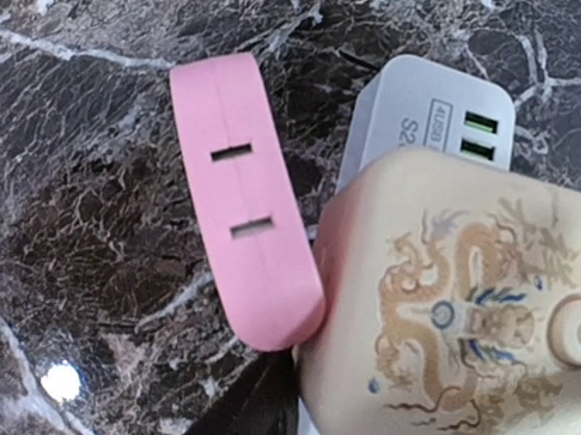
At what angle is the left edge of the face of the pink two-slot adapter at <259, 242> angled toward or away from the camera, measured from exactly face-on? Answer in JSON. {"direction": "toward", "degrees": 1}
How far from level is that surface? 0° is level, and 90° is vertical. 4°
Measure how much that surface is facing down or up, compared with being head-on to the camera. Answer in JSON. {"direction": "up", "degrees": 4}
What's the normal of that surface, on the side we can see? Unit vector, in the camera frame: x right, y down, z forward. (0.07, -0.12, -0.99)
